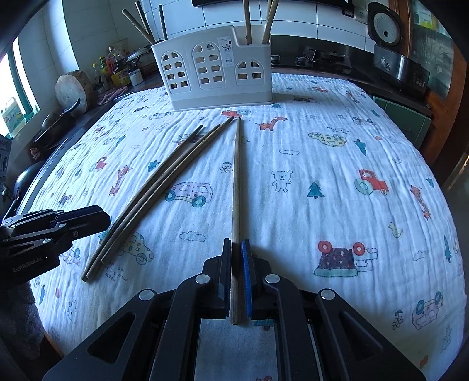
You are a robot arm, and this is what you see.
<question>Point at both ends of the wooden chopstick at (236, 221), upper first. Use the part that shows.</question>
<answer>(237, 117) and (234, 324)</answer>
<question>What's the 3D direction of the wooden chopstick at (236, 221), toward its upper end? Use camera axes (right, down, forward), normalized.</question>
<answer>(0.02, -0.77, 0.64)</answer>
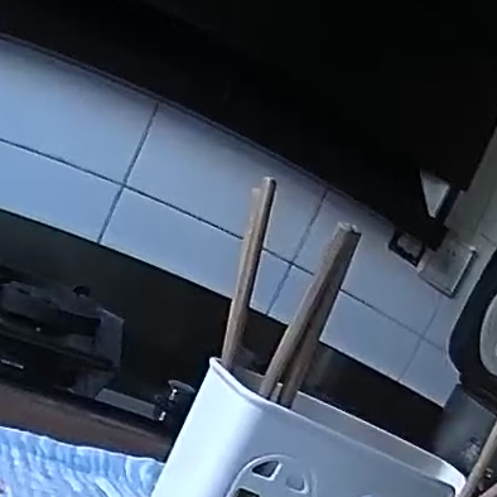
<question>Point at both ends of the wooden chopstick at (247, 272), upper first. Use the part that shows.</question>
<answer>(267, 176) and (225, 369)</answer>
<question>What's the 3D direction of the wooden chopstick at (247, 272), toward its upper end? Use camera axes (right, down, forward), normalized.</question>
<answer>(0.23, -0.96, 0.17)</answer>
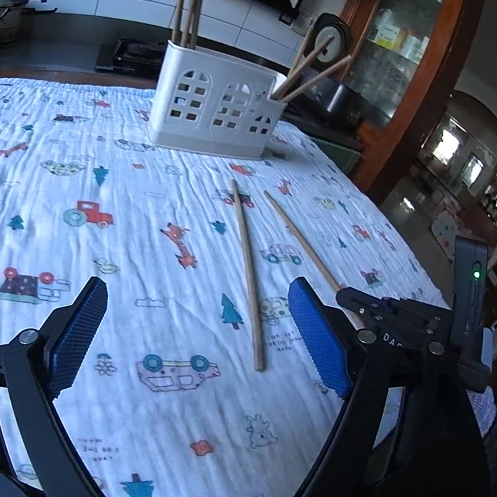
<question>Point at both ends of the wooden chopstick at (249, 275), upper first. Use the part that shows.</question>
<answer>(234, 179) and (261, 371)</answer>
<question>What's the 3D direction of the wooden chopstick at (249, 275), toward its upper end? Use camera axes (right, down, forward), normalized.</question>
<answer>(-0.12, -0.75, 0.65)</answer>
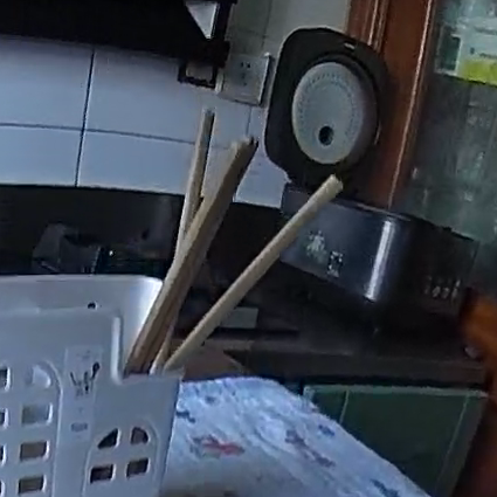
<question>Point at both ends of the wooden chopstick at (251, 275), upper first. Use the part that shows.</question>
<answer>(338, 179) and (165, 375)</answer>
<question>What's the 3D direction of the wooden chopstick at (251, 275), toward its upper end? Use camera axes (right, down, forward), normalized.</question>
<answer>(0.61, -0.73, -0.30)</answer>
